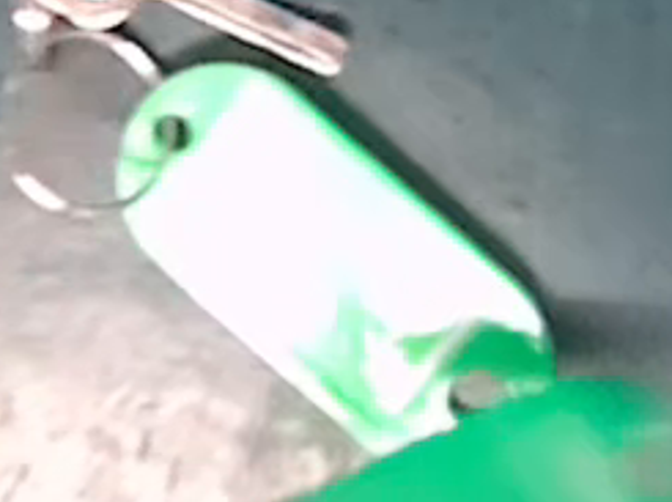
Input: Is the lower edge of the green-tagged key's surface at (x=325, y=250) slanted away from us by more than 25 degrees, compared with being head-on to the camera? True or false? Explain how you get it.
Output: Normal (right, down, forward): [-0.09, 0.27, -0.96]
Result: false
